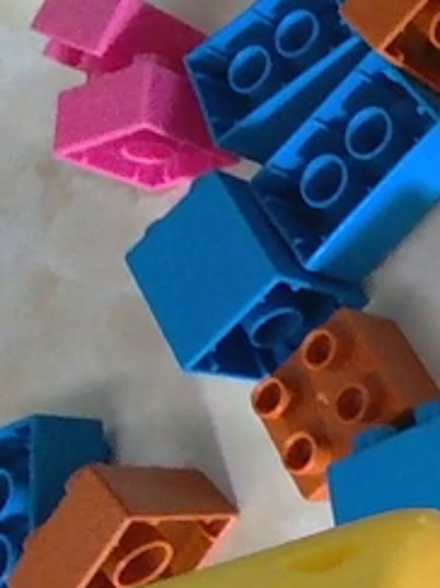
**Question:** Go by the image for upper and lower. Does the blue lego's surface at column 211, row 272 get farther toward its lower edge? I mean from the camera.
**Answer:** No

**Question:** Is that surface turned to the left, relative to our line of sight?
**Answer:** Yes

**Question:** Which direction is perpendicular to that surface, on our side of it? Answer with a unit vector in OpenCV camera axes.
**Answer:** [-0.71, -0.20, -0.67]

